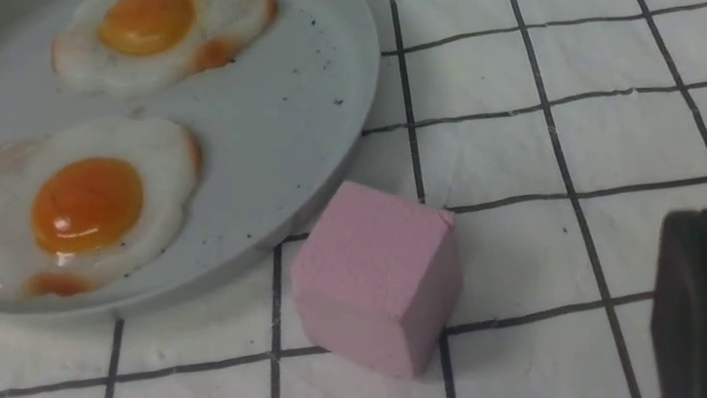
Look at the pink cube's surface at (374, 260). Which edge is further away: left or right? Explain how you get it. Normal (right, down, forward): (-0.21, -0.56, -0.80)
Result: the left edge
